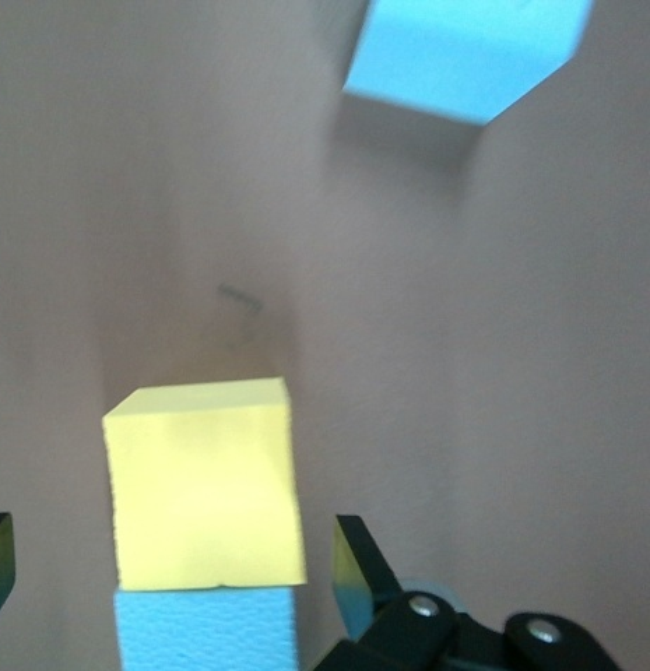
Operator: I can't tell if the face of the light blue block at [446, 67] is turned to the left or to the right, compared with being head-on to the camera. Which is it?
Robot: To the left.
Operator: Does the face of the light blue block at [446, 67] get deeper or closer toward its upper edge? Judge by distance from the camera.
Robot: Closer.
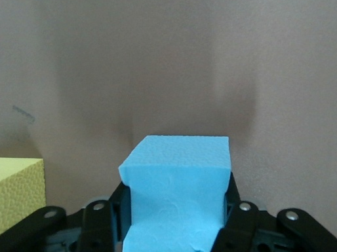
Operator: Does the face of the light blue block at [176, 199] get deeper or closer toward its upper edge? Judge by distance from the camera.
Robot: Closer.
